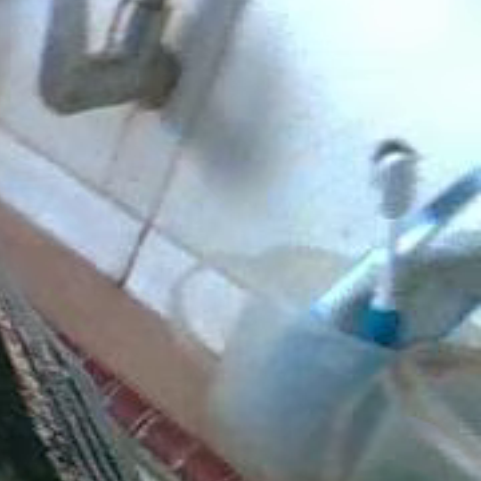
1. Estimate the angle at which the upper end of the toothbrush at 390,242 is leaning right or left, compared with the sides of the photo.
5 deg right
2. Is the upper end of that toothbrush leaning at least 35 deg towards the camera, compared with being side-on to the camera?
Yes
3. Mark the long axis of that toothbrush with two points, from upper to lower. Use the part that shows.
399,140 and 382,345
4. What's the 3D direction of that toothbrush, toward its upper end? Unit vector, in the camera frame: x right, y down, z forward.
(0.02, -0.72, -0.69)
